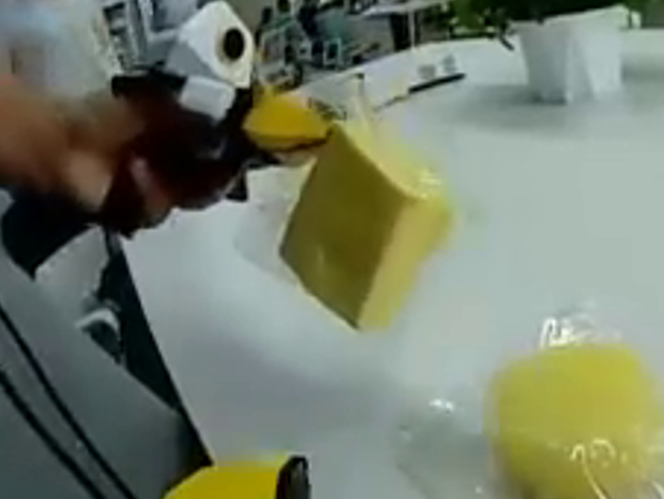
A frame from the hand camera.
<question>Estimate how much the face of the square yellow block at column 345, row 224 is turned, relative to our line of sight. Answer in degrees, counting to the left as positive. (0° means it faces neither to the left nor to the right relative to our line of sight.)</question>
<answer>42</answer>
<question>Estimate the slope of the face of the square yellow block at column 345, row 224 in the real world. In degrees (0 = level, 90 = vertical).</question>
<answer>55 degrees.</answer>
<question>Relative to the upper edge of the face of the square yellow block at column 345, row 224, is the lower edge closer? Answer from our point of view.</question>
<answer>Yes.</answer>
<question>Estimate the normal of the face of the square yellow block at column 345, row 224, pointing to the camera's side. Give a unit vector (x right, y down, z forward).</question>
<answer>[-0.69, -0.09, -0.72]</answer>
